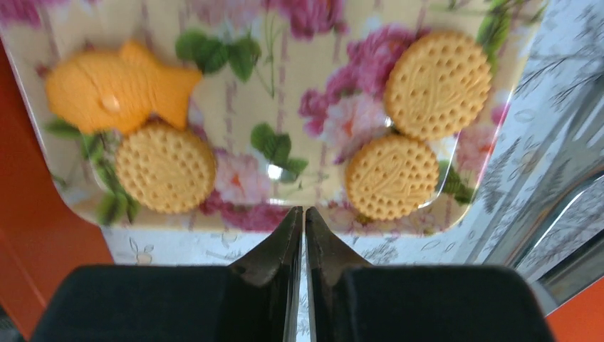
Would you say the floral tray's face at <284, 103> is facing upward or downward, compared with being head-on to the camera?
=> down
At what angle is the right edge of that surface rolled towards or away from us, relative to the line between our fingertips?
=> 3 degrees away
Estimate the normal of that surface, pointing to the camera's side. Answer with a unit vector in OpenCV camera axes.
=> (0.04, 0.46, -0.89)
